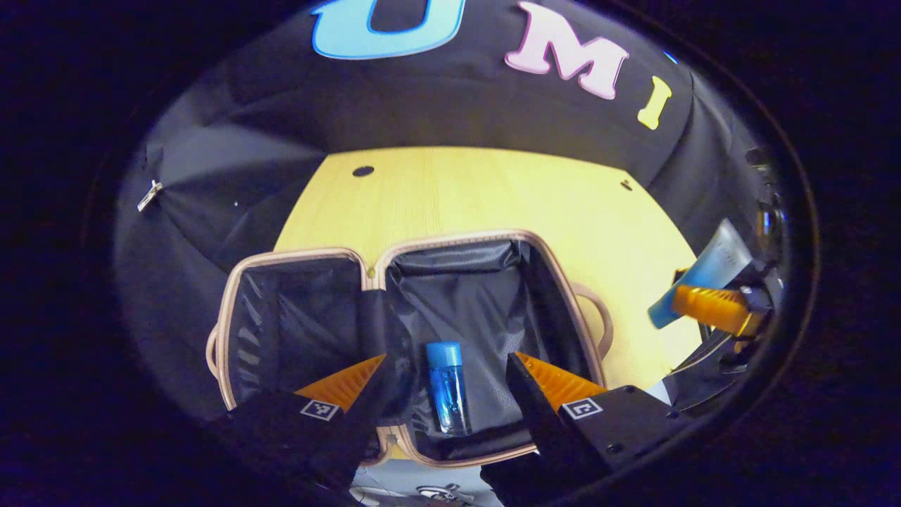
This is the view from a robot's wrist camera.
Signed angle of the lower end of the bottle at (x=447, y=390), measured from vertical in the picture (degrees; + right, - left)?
9
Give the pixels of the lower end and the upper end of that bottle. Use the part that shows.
(x=456, y=436) and (x=440, y=341)
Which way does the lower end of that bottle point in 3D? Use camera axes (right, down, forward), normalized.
x=0.11, y=0.91, z=-0.41
